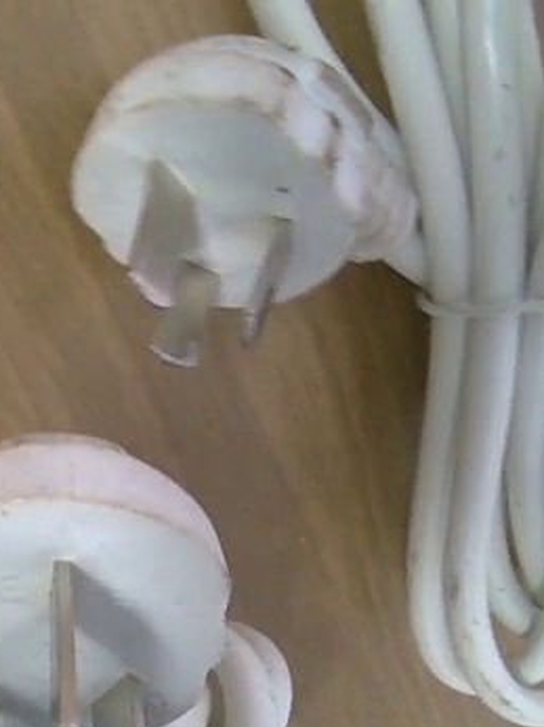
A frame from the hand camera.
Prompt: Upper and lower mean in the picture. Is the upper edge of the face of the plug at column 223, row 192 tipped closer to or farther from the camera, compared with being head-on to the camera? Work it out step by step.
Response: Normal (right, down, forward): (-0.19, 0.78, -0.60)
Result: Closer

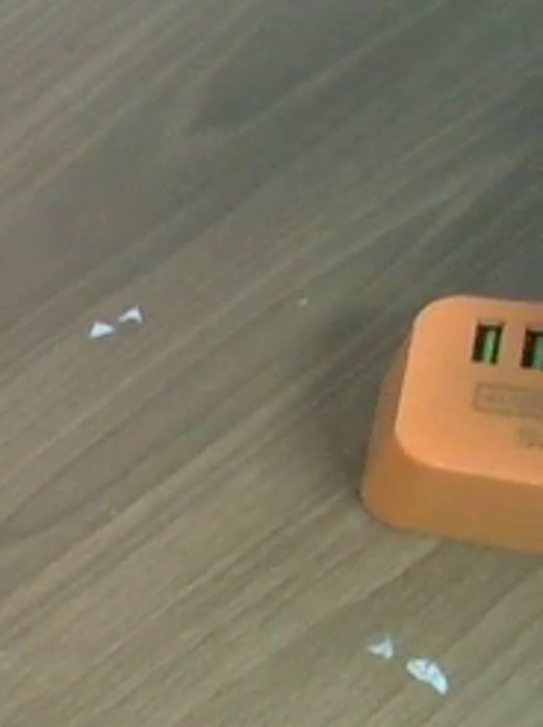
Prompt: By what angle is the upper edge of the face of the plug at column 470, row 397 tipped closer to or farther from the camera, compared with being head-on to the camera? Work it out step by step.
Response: Normal (right, down, forward): (0.12, -0.58, -0.81)
Result: Farther by 34 deg

